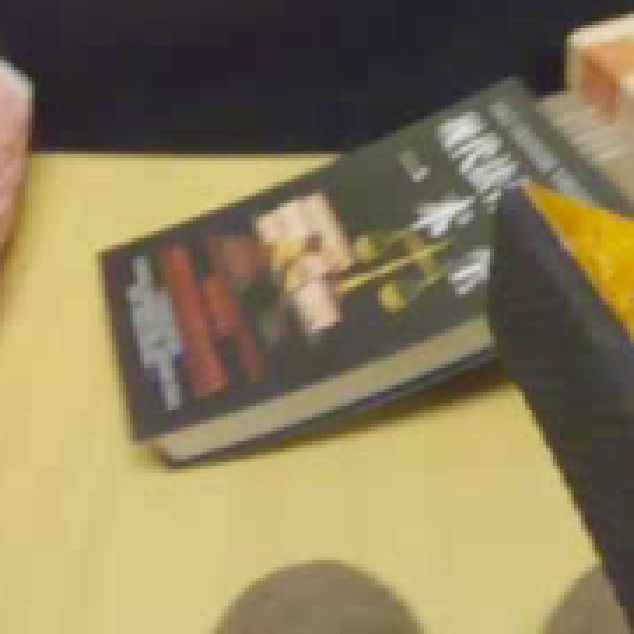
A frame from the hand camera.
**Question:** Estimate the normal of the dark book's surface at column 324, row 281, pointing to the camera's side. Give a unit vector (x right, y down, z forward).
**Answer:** (-0.36, -0.54, -0.76)

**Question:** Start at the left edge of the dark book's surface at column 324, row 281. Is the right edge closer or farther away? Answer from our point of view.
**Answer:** closer

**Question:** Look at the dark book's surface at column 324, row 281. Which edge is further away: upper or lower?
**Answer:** the upper edge

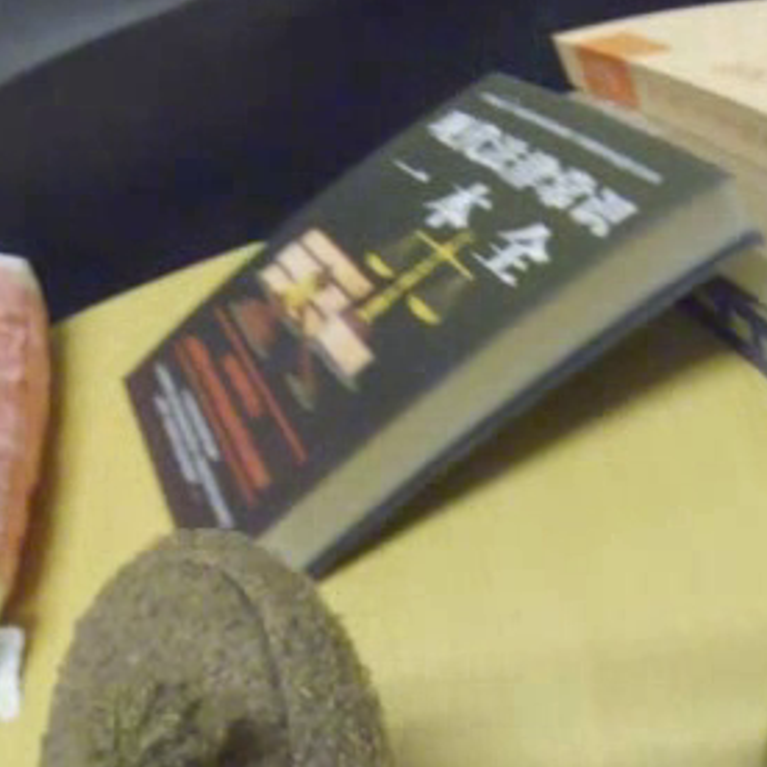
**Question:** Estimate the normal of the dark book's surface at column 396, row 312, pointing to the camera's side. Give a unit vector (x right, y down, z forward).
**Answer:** (-0.57, -0.47, -0.67)

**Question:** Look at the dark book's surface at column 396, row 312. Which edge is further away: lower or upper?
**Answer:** the upper edge

